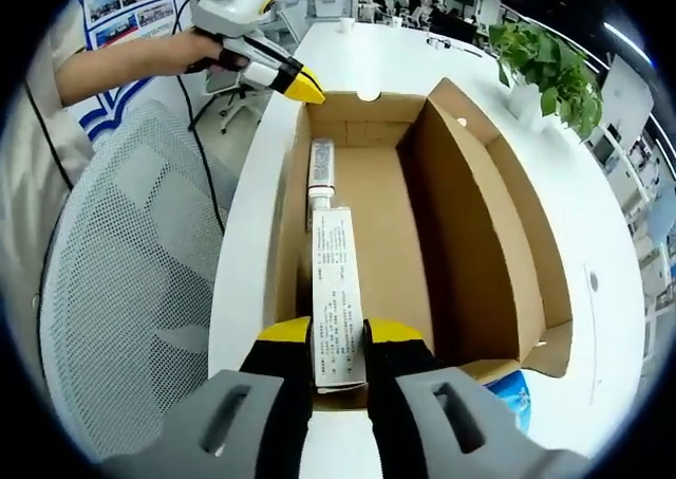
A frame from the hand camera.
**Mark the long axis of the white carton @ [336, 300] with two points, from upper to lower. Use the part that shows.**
[333, 208] and [340, 391]

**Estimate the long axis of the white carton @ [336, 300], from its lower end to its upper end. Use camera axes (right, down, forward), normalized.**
(-0.04, -0.84, 0.55)

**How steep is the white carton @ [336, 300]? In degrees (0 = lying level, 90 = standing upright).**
7°.

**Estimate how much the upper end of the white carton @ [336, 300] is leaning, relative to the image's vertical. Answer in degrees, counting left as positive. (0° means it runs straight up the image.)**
2

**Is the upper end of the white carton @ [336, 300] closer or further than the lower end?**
Further.

